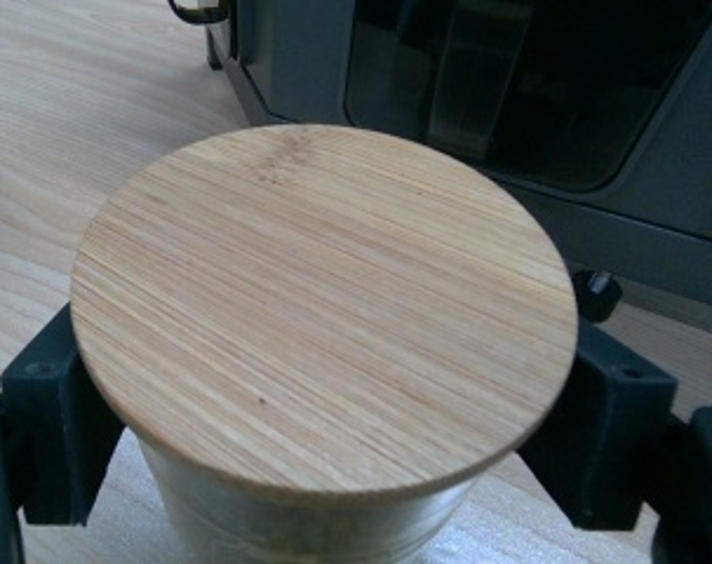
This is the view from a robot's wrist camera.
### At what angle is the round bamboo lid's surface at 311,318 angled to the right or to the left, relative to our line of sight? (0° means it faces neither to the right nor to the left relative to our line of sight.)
4° right

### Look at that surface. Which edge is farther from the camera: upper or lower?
upper

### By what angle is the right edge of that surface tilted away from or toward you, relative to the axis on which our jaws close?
1° toward

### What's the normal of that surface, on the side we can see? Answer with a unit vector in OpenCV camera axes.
(0.12, -0.66, -0.74)

